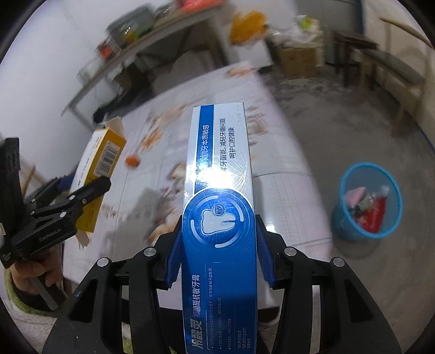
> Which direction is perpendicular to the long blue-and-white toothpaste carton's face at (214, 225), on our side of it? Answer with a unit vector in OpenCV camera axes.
x=-0.14, y=-0.41, z=-0.90
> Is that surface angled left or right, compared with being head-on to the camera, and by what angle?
Left by 9°
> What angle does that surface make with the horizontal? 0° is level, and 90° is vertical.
16°
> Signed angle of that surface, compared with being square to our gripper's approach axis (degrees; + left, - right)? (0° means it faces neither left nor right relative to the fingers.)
9
